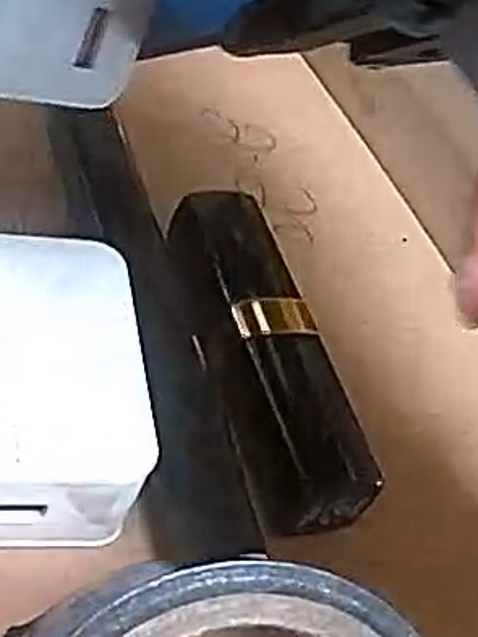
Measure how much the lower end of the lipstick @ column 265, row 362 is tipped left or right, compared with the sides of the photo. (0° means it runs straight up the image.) Right by 24 degrees
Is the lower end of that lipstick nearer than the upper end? Yep
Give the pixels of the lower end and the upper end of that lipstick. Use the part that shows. column 338, row 531 and column 189, row 195
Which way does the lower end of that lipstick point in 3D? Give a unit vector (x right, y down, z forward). [0.35, 0.79, -0.51]
